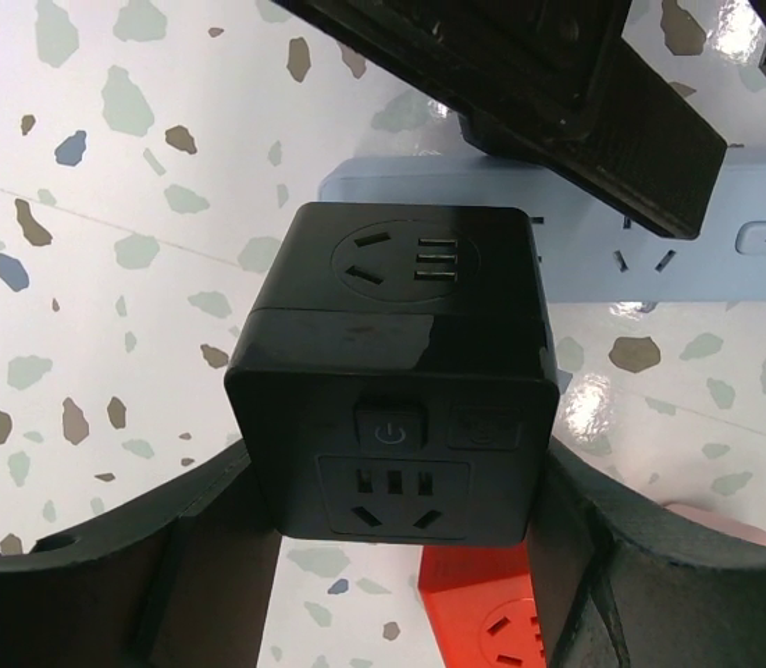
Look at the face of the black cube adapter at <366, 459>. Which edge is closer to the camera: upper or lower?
upper
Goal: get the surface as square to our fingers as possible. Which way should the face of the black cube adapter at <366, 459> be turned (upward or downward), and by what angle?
turn it 6° down
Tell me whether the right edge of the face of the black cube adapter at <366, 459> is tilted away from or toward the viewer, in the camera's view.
toward
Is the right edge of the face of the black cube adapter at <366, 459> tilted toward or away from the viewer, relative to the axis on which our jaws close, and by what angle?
3° toward
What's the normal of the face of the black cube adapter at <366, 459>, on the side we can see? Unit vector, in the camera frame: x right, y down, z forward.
(-0.11, 0.66, -0.74)
